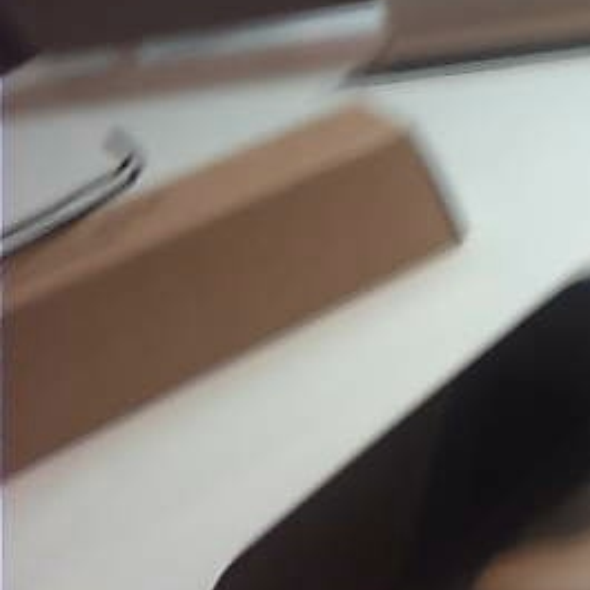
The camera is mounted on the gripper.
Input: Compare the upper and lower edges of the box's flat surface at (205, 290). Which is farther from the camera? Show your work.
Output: Normal (right, down, forward): x=0.29, y=0.33, z=-0.90
Result: The lower edge
